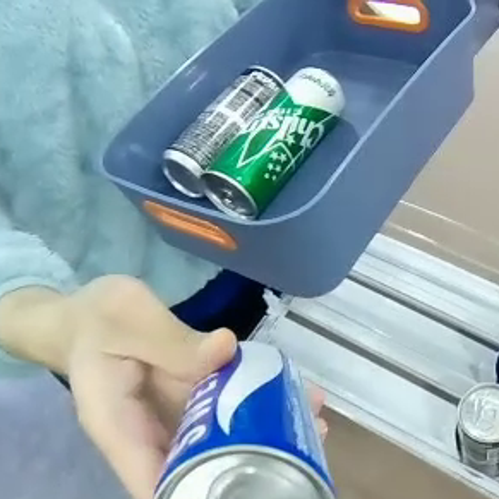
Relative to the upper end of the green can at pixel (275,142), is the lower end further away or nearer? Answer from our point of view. nearer
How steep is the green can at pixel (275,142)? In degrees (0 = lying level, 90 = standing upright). 1°
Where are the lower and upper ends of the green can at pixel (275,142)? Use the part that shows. (220,209) and (334,77)
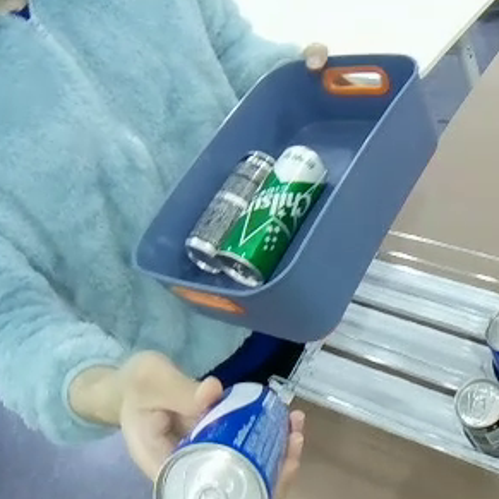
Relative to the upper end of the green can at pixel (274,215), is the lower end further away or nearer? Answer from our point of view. nearer
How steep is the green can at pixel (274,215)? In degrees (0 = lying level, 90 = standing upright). 1°
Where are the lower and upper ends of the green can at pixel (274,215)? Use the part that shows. (236,280) and (314,151)
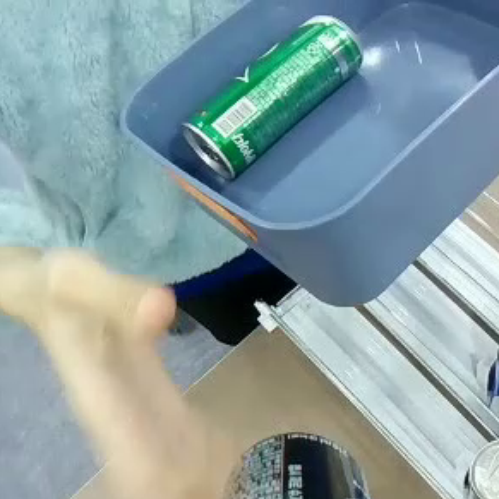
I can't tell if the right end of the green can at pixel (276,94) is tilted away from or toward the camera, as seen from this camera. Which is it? away
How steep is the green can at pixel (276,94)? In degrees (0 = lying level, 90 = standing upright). 3°
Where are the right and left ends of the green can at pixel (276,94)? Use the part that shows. (352,31) and (202,159)
